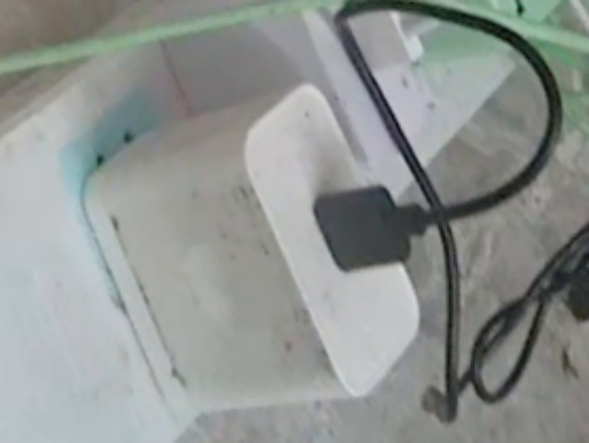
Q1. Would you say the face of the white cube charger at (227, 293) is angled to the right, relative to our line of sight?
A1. no

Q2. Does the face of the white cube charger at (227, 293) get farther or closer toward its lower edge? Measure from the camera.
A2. farther

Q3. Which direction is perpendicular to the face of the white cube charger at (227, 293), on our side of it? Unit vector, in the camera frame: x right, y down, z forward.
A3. (-0.53, 0.50, -0.68)

